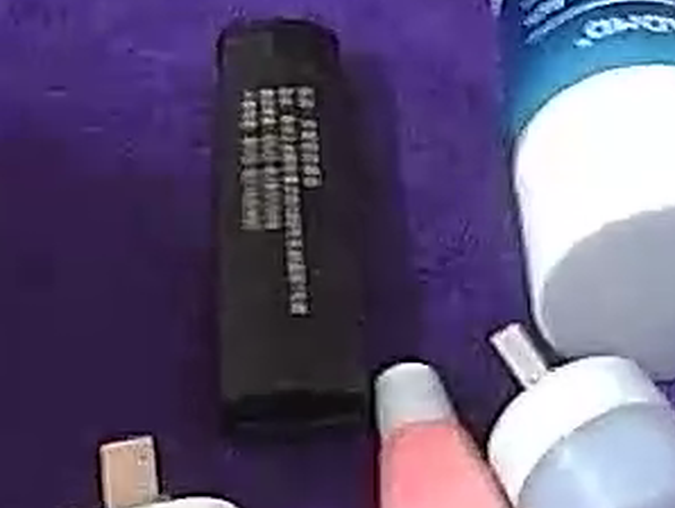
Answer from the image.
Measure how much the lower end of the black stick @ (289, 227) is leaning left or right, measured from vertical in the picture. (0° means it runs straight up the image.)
right by 2 deg
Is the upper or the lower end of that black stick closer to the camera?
lower
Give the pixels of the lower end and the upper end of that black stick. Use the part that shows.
(297, 435) and (281, 19)
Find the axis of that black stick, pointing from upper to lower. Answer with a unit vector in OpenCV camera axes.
(0.05, 0.74, -0.67)
